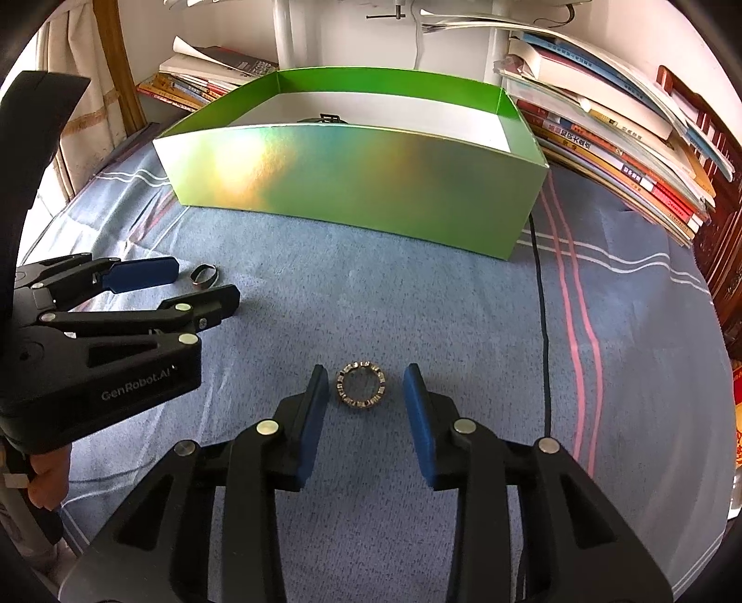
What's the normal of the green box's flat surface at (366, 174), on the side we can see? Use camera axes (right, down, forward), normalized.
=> [-0.27, 0.81, -0.52]
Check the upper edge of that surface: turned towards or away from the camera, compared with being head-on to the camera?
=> towards
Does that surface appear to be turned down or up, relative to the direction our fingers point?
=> down
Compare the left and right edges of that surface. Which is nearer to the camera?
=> right
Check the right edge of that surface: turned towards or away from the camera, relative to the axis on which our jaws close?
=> towards
